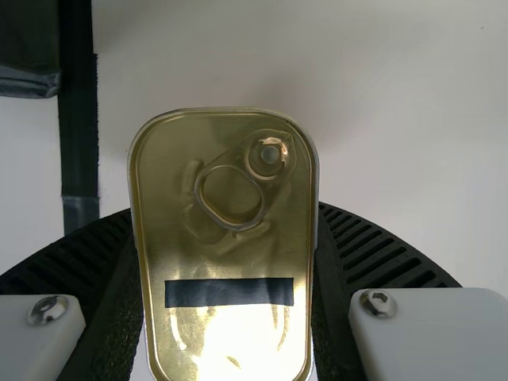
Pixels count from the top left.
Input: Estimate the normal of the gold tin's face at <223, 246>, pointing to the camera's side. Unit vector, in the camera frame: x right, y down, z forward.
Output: (0.02, 0.14, -0.99)
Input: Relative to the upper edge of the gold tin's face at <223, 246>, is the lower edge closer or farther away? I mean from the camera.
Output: Farther away.
